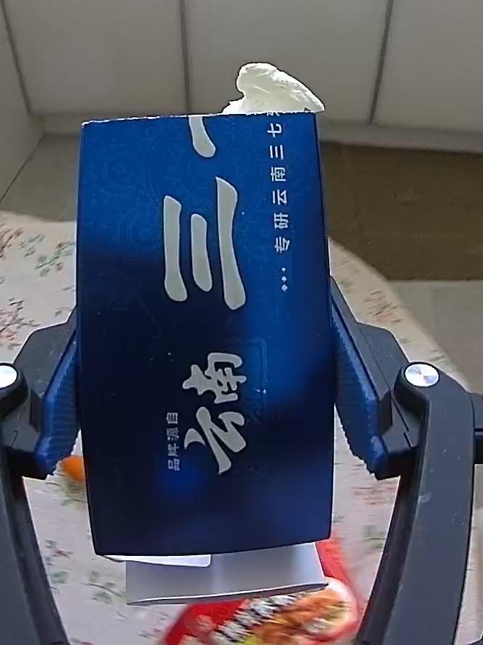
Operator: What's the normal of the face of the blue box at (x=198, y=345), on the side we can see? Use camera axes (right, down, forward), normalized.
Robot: x=0.13, y=0.06, z=-0.99
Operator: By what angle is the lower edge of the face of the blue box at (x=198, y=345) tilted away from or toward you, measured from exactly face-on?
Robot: away from me by 6°
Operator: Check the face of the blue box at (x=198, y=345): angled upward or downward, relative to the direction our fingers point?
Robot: upward
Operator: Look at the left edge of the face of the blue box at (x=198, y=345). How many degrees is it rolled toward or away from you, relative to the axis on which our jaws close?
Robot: toward me by 4°
